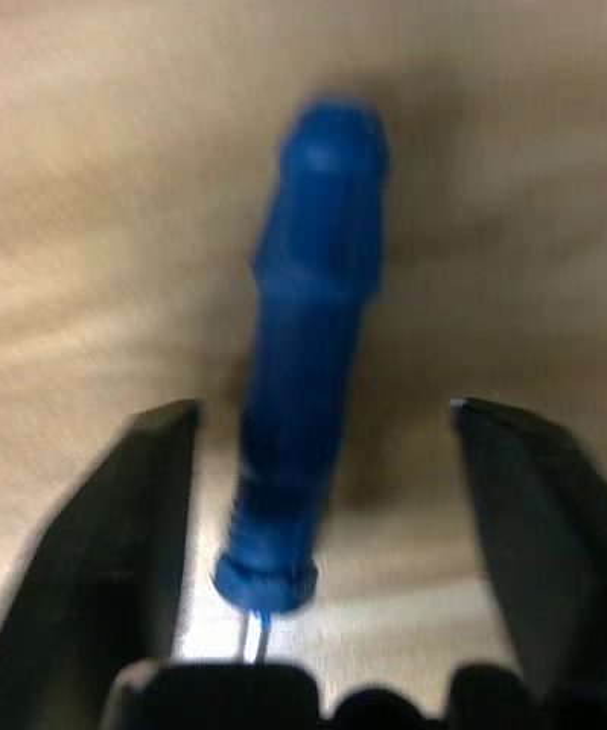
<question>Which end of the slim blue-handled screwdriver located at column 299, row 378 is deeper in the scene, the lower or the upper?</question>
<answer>The lower end</answer>
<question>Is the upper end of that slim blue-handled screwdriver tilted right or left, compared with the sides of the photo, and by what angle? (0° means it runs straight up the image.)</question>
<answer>Right by 9°</answer>
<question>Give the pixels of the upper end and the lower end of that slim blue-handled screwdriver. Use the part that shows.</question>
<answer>column 343, row 98 and column 254, row 662</answer>
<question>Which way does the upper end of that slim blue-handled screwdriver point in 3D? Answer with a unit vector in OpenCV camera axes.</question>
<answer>x=0.15, y=-0.98, z=-0.10</answer>
